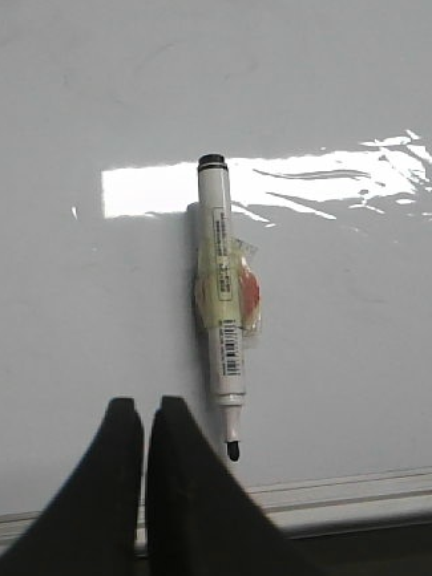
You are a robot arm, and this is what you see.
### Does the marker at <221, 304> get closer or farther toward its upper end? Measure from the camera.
Farther

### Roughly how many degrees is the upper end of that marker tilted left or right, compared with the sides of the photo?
Left by 5 degrees

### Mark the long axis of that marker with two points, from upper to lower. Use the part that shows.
<209, 154> and <234, 459>

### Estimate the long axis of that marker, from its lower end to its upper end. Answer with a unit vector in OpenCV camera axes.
(-0.08, -0.97, 0.21)

